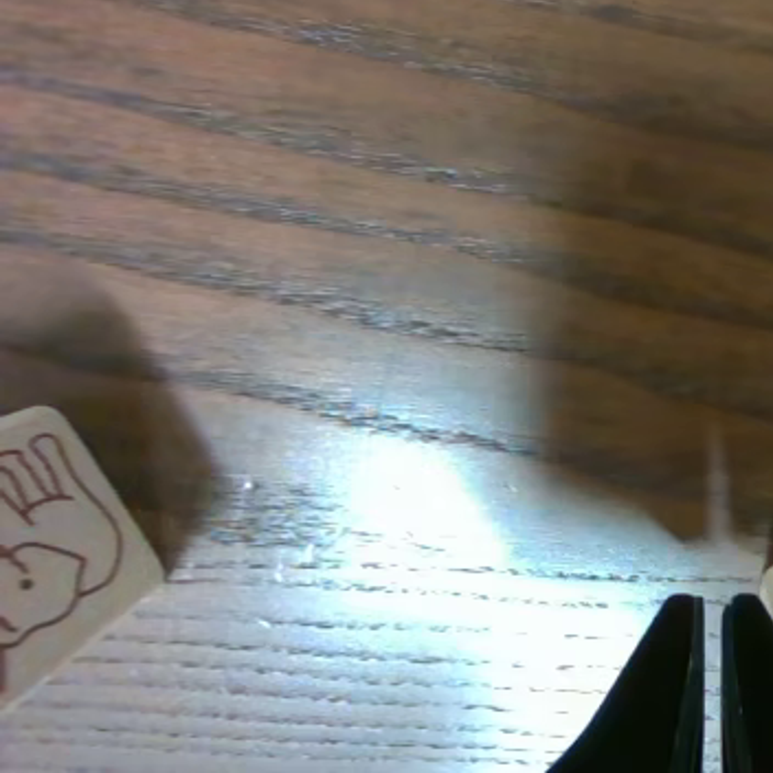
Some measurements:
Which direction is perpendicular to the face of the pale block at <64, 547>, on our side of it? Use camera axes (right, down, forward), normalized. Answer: [0.86, -0.34, -0.38]
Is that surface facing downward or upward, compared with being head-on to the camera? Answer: Upward
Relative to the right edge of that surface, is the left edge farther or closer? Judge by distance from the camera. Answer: Closer
